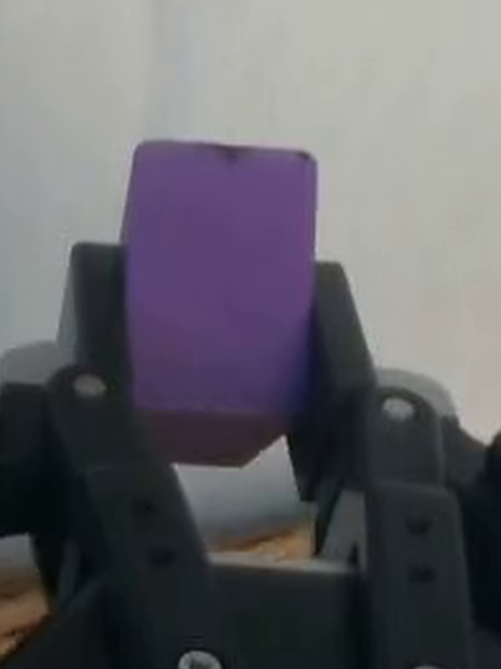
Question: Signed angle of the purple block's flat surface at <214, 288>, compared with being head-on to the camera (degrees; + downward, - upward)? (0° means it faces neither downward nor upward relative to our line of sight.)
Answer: -20

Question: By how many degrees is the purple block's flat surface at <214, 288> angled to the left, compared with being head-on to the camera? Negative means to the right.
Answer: -10

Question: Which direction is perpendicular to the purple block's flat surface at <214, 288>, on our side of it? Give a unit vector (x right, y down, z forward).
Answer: (0.18, -0.30, -0.93)

